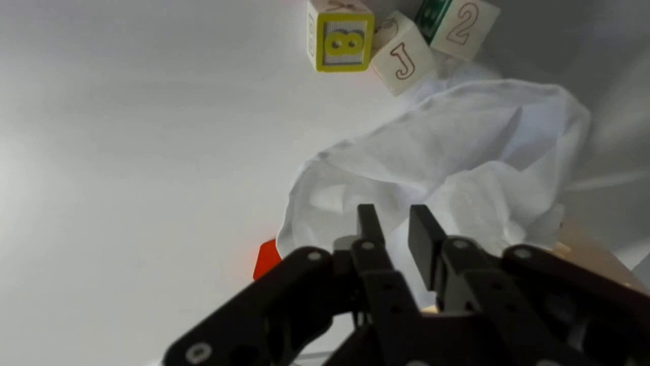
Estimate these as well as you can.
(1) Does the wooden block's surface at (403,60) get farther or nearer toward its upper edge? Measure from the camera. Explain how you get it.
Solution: Normal (right, down, forward): (0.19, 0.62, -0.76)
Result: nearer
